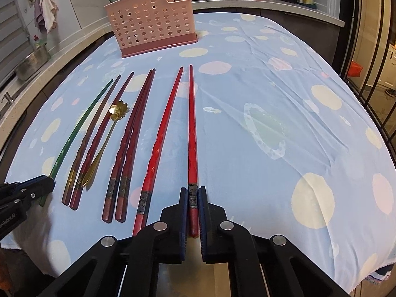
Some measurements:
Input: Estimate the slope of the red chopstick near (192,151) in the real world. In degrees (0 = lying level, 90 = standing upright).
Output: 2°
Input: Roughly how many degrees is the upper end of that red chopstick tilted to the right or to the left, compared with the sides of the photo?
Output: Left by 1°
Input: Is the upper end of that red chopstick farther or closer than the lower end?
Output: Farther
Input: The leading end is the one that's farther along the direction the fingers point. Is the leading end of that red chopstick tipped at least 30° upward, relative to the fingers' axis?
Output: Yes
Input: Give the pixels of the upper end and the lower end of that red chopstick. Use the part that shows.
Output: (191,64) and (194,237)
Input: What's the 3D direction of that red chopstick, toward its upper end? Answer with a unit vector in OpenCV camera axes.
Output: (-0.03, -0.79, 0.61)
